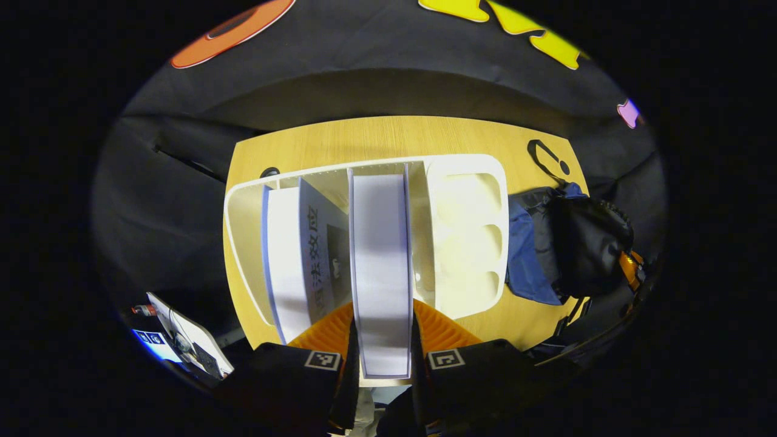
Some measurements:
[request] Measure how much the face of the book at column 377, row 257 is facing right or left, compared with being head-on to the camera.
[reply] 0 degrees
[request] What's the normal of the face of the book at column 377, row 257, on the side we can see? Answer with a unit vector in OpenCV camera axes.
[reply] (0.05, -0.10, -0.99)
